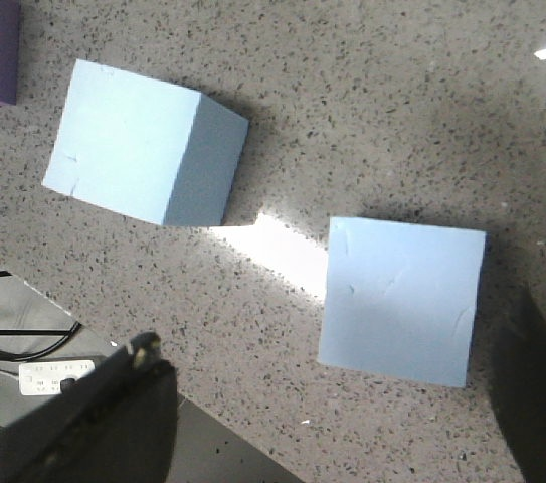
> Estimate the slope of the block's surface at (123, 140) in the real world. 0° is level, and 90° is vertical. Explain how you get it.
Normal (right, down, forward): (-0.28, 0.02, -0.96)
Up: (-0.29, 0.03, -0.96)
Result: 0 deg
